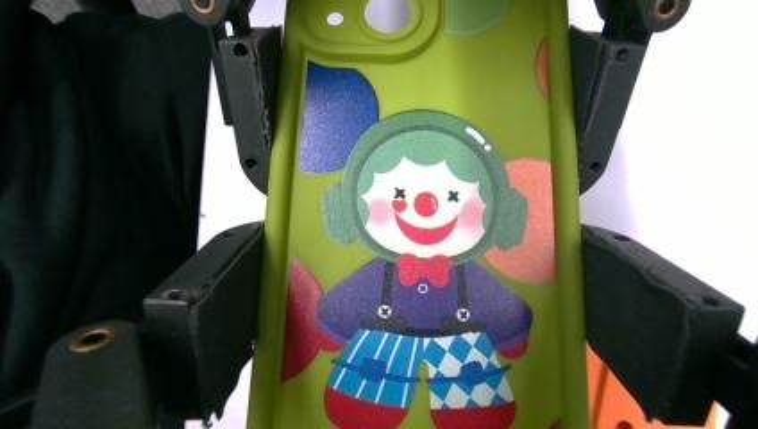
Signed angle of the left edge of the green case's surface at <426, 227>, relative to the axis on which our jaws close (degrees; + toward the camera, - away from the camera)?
0
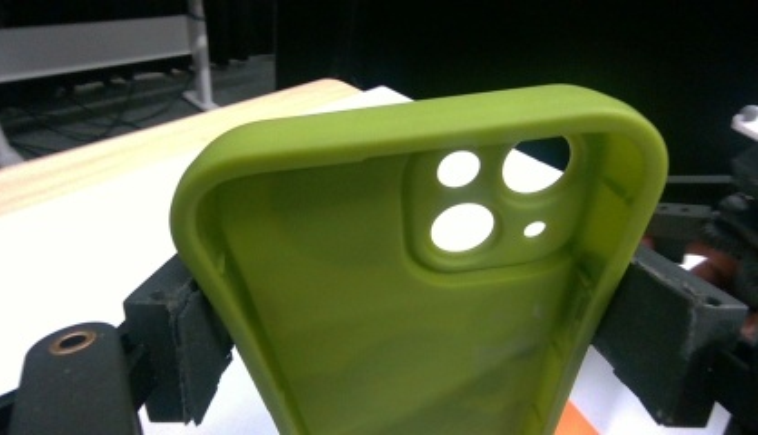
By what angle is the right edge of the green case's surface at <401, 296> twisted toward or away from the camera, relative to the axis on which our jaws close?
6° away
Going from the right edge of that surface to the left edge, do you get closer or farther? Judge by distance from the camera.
closer
